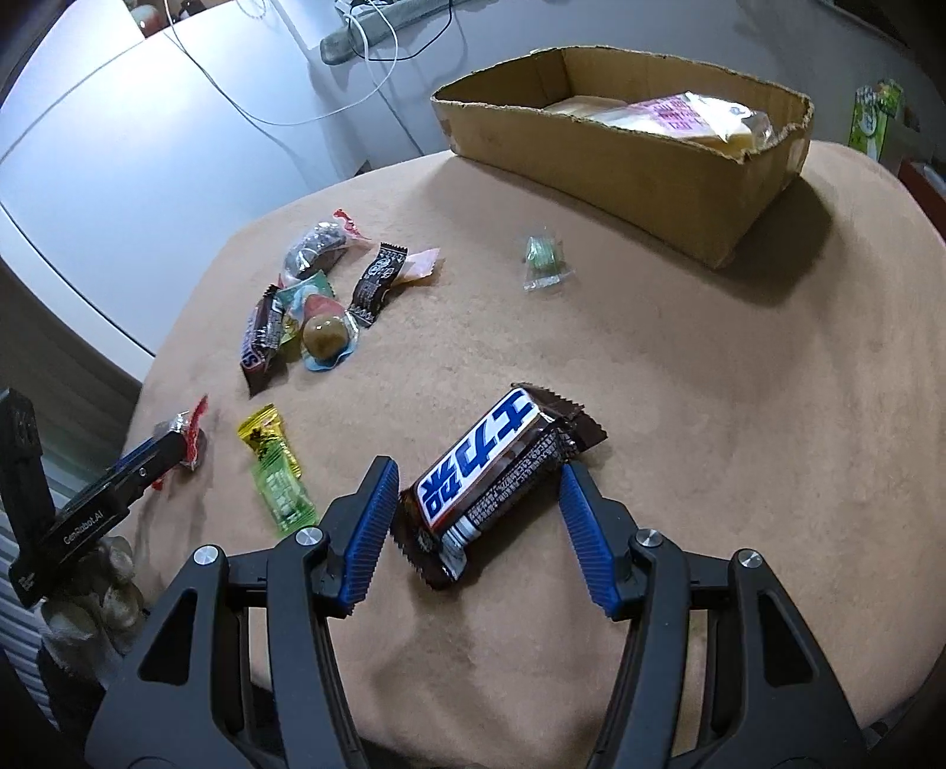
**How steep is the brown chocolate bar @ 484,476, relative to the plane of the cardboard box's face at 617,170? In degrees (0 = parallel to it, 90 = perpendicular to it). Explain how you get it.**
Ends: right 569,393; left 397,553
Axis, left to right (right, down, forward): (0.72, -0.70, 0.00)
Other normal: (-0.71, 0.70, 0.05)
Result: 87°

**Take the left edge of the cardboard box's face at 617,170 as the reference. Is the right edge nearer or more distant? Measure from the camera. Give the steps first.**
Normal (right, down, forward): (-0.71, 0.70, 0.05)
Result: Nearer

